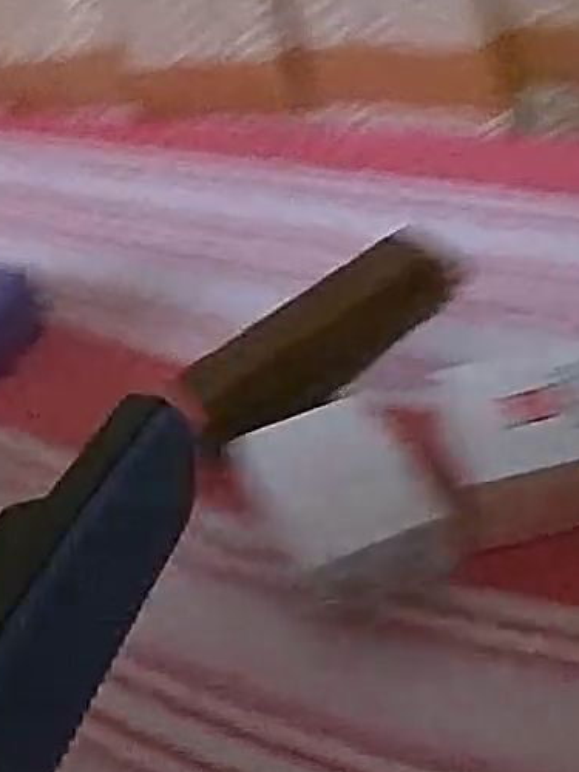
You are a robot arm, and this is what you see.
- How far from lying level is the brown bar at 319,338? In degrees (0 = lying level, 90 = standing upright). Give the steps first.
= Ends: left 190,428; right 448,247
Axis, right to left (right, down, forward): x=-0.68, y=0.50, z=-0.53
Up: x=-0.19, y=-0.76, z=-0.62
Result: 5 degrees
